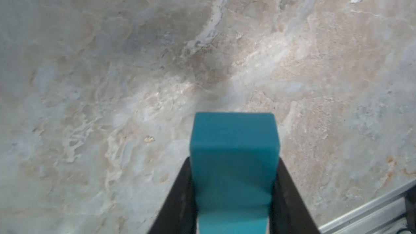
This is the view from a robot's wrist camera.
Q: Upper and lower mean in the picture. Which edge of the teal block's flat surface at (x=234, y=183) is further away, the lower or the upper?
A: The lower edge
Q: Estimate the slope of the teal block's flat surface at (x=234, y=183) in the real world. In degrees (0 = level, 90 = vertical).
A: 11 degrees
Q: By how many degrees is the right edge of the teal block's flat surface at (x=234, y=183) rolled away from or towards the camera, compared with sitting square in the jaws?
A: 1 degree away from the camera
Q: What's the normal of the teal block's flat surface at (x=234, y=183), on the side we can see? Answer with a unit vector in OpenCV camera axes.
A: (-0.09, 0.61, -0.78)
